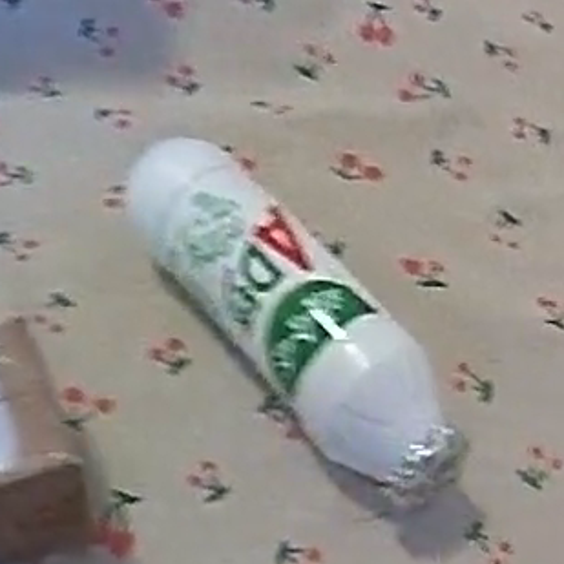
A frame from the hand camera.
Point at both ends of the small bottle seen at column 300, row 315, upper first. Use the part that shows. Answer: column 142, row 154 and column 442, row 489
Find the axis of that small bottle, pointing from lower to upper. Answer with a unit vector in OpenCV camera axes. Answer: (-0.64, -0.63, 0.44)
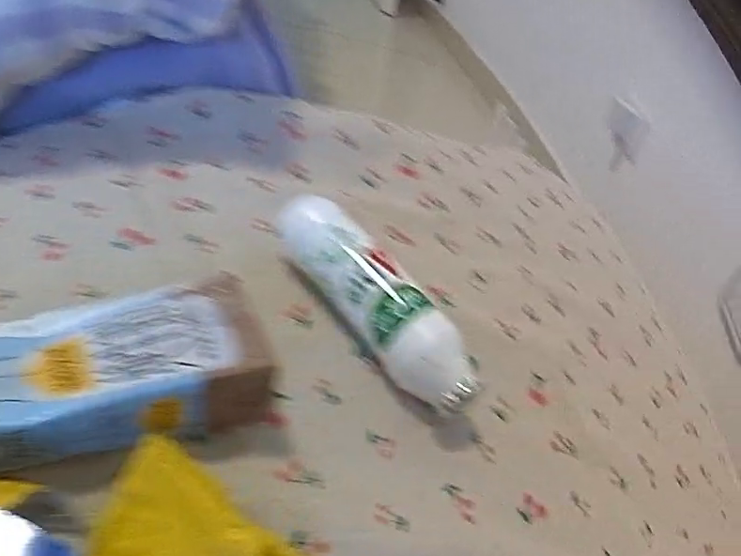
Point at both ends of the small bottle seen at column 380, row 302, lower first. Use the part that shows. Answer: column 462, row 409 and column 286, row 205
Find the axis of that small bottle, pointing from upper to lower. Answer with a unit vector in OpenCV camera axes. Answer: (0.64, 0.67, -0.36)
